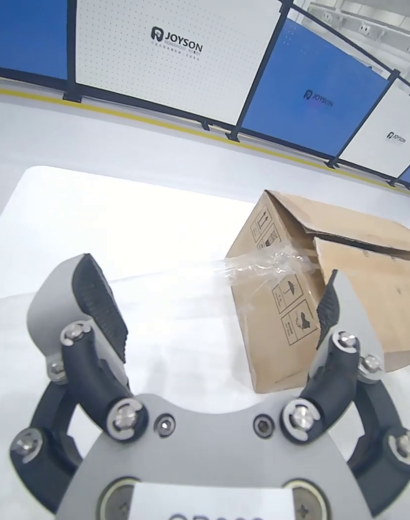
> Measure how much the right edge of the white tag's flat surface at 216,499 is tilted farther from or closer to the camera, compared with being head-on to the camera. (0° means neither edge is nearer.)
2 deg farther from the camera.
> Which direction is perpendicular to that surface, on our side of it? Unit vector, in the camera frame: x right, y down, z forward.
x=0.00, y=-0.81, z=-0.58
